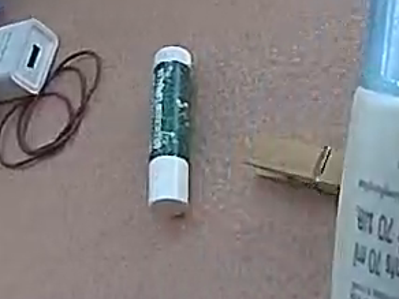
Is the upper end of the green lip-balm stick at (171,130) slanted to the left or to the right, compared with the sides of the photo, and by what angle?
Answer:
3 degrees right
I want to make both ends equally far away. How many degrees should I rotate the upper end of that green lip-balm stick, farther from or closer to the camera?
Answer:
turn it 30 degrees closer to the camera
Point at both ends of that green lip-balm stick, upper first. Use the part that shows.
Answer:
(175,45) and (168,214)
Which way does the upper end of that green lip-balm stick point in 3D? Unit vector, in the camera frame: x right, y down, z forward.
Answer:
(0.02, -0.88, 0.48)
